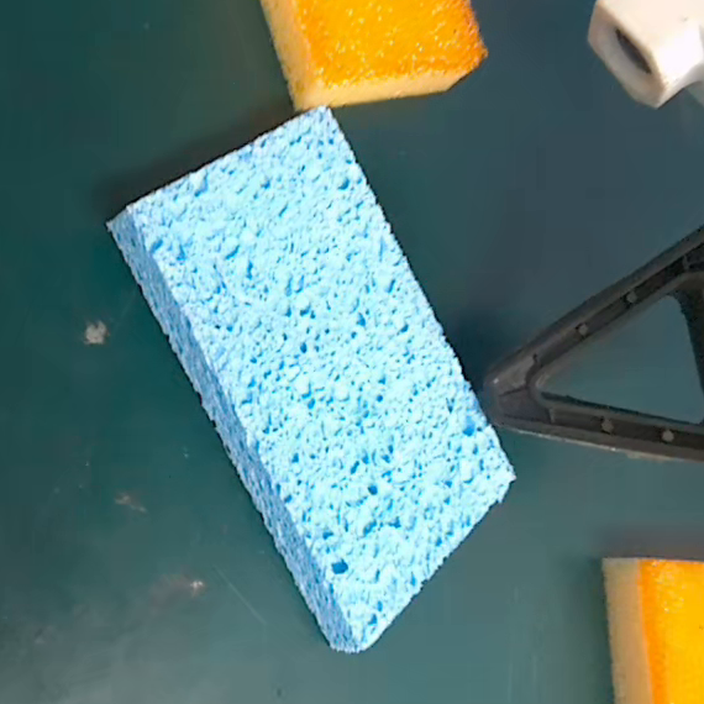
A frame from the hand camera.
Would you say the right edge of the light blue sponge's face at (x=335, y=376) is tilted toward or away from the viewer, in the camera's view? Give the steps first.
Normal (right, down, forward): (0.58, -0.17, -0.79)
Result: away from the viewer
